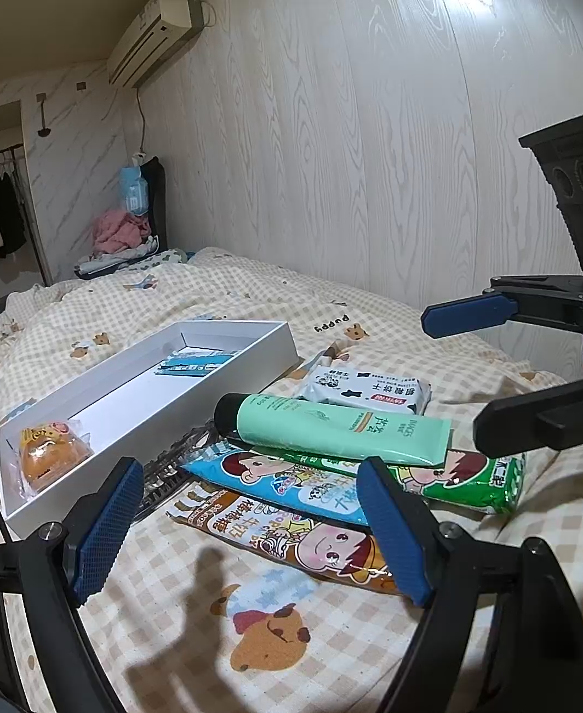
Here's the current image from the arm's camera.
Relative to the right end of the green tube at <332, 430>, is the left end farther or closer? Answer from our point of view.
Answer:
Farther
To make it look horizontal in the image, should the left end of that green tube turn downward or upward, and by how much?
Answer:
Turn it downward by 7°
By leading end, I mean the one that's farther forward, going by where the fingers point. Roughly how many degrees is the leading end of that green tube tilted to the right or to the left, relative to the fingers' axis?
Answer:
To the left by 57°
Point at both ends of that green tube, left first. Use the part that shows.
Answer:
<215, 413> and <449, 443>
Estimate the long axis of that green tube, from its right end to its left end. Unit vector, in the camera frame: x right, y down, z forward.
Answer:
x=-0.90, y=-0.03, z=0.43
